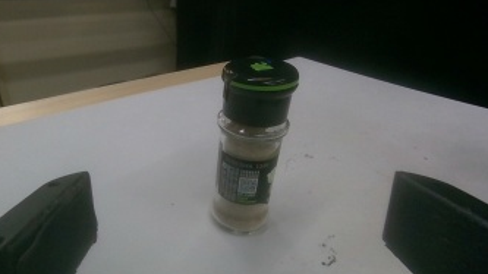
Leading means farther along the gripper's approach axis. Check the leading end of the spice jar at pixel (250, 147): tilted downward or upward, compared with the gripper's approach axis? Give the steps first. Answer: Ends: lower (237, 233); upper (263, 57)
Axis, upper to lower (right, down, forward): x=-0.11, y=0.87, z=0.48
Fingers: x=-0.11, y=-0.22, z=0.97
Result: down
